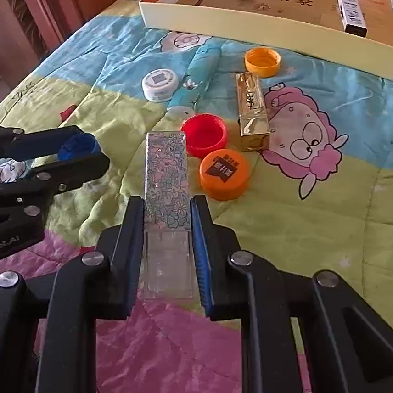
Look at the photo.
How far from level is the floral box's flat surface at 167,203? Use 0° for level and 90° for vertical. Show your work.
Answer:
Normal (right, down, forward): (0.04, -0.34, -0.94)
Up: (-0.11, -0.44, -0.89)
Result: 11 degrees.
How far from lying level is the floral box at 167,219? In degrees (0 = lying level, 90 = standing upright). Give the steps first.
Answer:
Ends: upper 164,130; lower 170,306
Axis, lower to upper (right, down, forward): (-0.08, -0.93, 0.35)
Up: (-0.11, -0.44, -0.89)
Result: 6 degrees.
